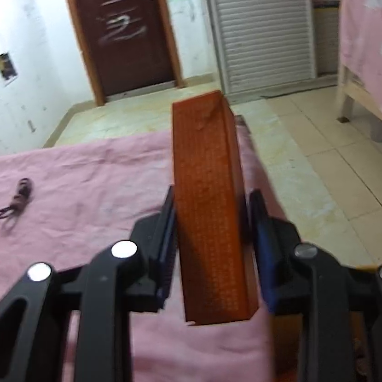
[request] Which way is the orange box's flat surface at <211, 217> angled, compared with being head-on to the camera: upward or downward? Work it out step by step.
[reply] Normal (right, down, forward): x=-0.34, y=-0.25, z=-0.91
Result: Upward
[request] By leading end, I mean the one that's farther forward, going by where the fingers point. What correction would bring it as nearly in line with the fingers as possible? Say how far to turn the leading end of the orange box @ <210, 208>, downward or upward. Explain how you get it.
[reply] Ends: upper <201, 92>; lower <221, 323>
Axis, lower to upper (right, down, forward): x=-0.06, y=-0.96, z=0.28
Fingers: x=0.07, y=-0.45, z=0.89
Result: Turn it 47° downward
